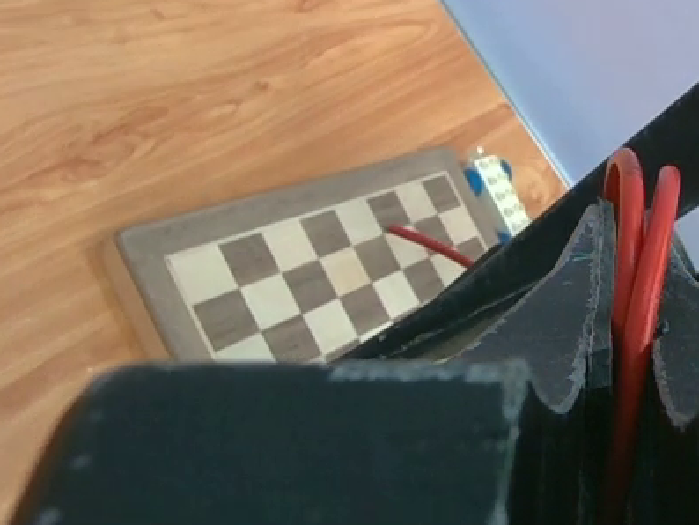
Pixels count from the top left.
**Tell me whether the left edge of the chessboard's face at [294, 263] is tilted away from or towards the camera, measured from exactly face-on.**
Towards the camera.

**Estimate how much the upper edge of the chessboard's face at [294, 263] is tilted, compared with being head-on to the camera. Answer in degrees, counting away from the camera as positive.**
25

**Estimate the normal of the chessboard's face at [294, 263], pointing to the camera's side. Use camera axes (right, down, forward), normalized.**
(0.54, -0.37, -0.76)

